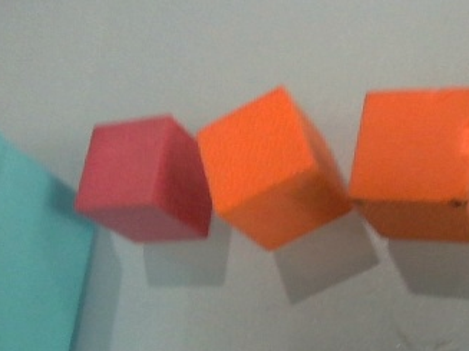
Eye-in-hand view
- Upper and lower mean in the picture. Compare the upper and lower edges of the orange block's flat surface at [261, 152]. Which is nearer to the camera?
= the lower edge
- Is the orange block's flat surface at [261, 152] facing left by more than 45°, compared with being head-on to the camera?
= no
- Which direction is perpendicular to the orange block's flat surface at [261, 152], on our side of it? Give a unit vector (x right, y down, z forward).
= x=-0.47, y=-0.42, z=-0.78
